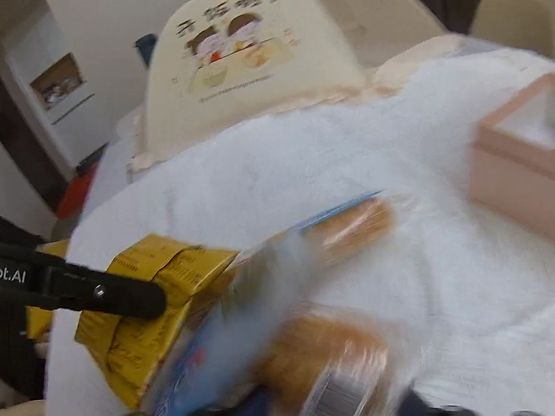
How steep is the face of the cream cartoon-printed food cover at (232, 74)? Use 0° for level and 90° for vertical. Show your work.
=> Normal (right, down, forward): [-0.28, 0.08, -0.96]
Up: [-0.33, -0.75, -0.57]
Result: 55°.
